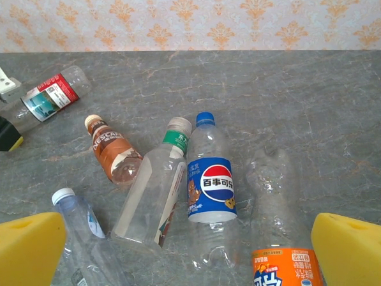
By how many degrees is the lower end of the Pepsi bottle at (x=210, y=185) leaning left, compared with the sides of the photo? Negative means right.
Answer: -4
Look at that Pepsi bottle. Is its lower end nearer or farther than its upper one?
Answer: nearer
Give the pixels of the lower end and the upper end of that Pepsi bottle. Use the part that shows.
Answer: (x=216, y=268) and (x=205, y=112)
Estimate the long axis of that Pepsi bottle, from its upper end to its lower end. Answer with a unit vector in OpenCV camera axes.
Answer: [0.02, 0.86, -0.51]
